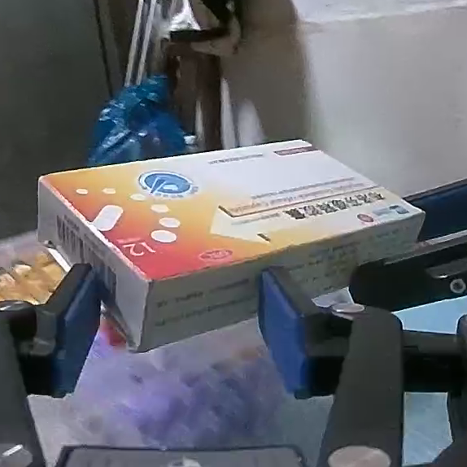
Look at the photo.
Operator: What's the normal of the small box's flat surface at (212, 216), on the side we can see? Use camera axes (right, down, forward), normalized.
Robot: x=0.17, y=-0.83, z=-0.53
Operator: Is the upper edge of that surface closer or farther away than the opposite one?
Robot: farther away
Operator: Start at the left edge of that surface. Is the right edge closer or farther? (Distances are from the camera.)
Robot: farther
